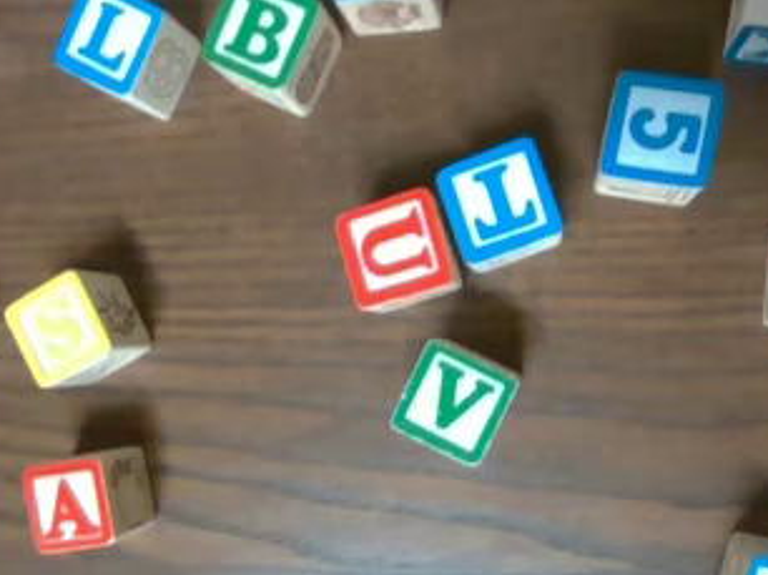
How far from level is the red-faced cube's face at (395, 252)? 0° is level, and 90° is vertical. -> 1 deg
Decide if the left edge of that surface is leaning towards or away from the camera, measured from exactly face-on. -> away
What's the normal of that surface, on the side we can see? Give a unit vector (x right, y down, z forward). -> [-0.20, -0.06, -0.98]
